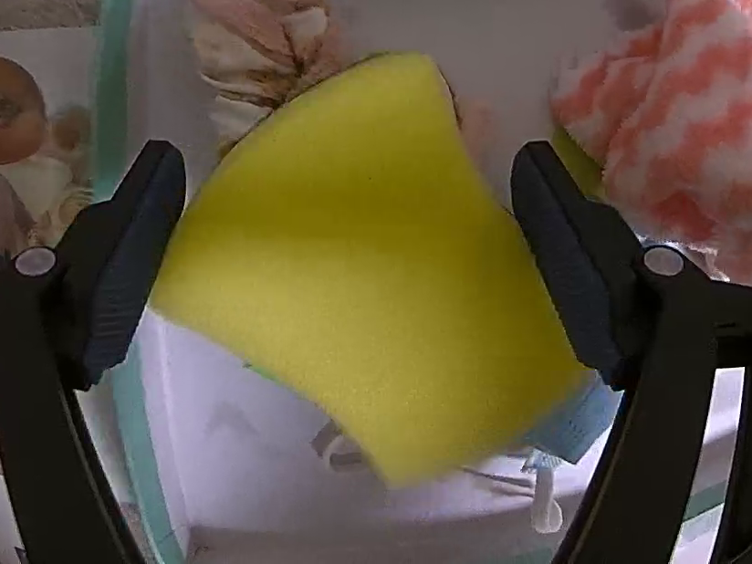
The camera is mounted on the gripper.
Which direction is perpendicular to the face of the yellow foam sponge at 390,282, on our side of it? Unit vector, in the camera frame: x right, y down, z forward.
[0.10, 0.07, -0.99]
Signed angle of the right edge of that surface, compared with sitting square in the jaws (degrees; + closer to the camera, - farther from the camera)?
-1
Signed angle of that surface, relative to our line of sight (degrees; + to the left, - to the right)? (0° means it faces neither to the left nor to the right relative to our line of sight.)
-7
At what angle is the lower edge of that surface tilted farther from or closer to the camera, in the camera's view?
4 deg farther.
